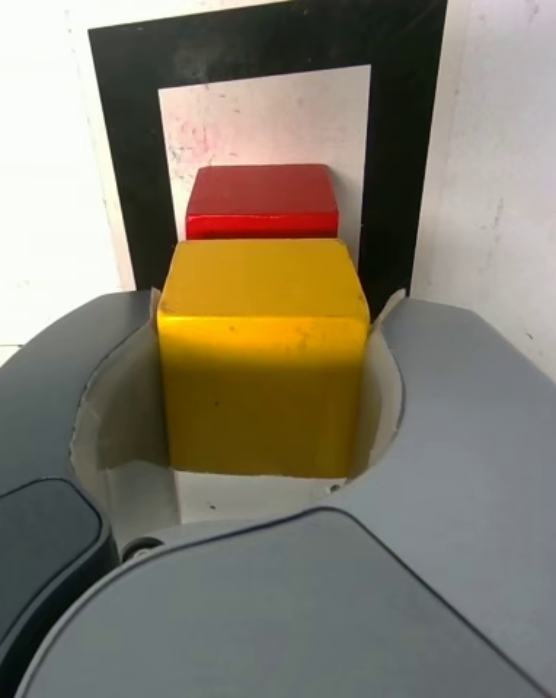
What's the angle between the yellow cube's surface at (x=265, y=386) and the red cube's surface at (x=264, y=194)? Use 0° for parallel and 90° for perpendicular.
84 degrees.
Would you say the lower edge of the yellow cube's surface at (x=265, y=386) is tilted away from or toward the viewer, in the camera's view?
Away from the viewer.
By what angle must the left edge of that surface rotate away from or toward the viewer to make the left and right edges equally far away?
Turn it away from the viewer by 1 degree.
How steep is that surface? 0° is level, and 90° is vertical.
9 degrees.
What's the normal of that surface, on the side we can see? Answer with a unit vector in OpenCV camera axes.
x=0.03, y=0.46, z=-0.89
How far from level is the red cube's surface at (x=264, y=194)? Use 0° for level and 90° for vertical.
88 degrees.
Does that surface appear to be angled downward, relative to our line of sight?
Nope.
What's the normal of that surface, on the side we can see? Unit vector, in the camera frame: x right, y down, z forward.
x=0.03, y=-0.83, z=-0.56
